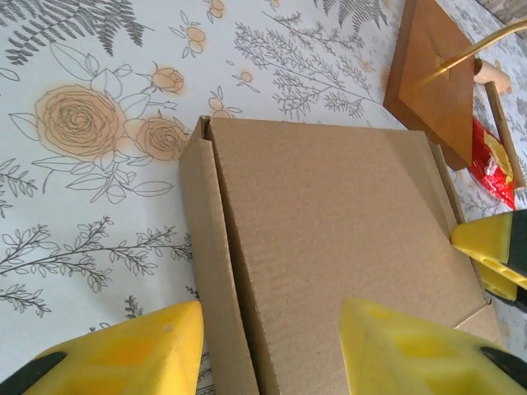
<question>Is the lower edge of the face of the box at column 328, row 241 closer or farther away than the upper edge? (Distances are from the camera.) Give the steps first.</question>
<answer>Normal (right, down, forward): [0.52, -0.31, -0.80]
Result: Closer.</answer>
